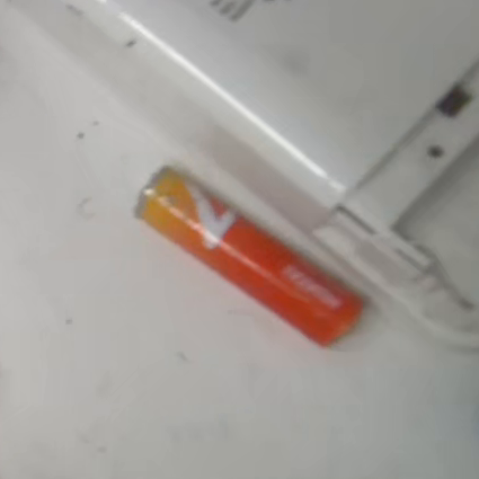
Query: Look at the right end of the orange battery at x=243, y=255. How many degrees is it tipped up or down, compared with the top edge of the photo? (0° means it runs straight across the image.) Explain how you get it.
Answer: Ends: right x=350, y=329; left x=146, y=186
Result: Down by 35 degrees
